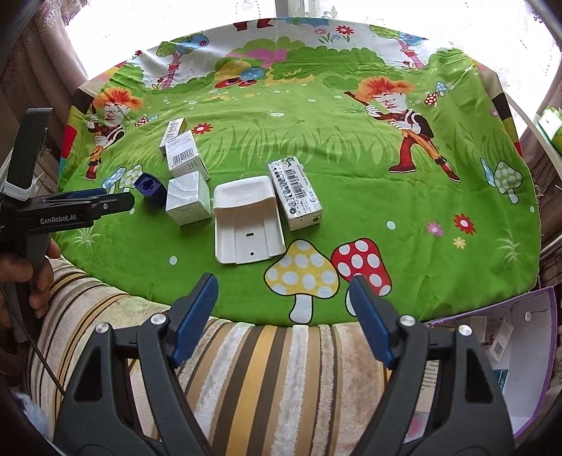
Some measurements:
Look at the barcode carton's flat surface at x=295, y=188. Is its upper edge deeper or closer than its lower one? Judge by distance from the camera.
Deeper.
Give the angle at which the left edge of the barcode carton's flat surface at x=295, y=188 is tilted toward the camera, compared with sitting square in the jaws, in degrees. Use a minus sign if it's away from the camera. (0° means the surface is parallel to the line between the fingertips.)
-4
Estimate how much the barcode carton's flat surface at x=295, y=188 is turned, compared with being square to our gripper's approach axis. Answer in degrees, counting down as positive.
-45
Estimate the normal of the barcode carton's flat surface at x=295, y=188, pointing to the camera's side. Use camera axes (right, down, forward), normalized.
(-0.07, -0.46, -0.88)
